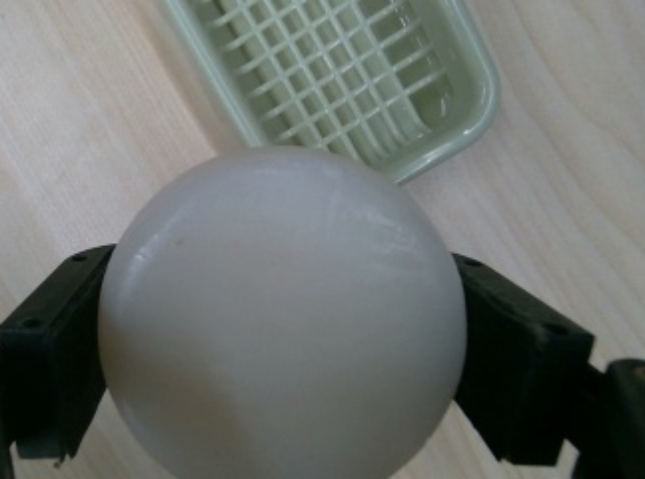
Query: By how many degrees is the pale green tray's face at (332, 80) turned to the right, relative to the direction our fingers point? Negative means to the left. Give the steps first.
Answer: Normal (right, down, forward): (0.15, 0.19, -0.97)
Fingers: (-0.21, -0.31, 0.93)
Result: -4
